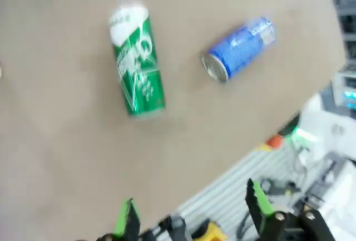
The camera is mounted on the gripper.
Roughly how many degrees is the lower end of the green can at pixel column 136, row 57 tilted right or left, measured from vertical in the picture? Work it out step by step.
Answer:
Ends: lower column 147, row 113; upper column 125, row 1
Result: right by 11°
